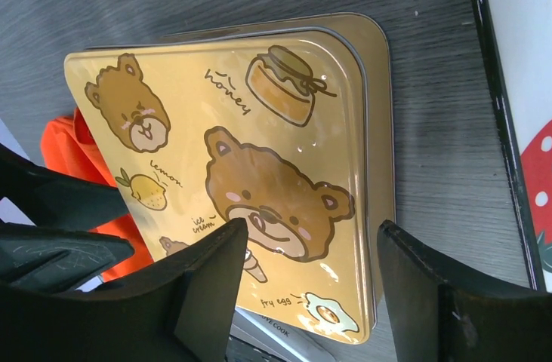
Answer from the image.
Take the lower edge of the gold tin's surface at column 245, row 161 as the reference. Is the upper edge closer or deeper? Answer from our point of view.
Closer.
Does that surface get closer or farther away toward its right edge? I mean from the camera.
Closer.
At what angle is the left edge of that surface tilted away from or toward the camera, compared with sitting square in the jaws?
27 deg away from the camera.
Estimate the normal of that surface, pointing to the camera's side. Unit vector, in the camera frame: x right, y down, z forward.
x=-0.54, y=0.50, z=-0.68
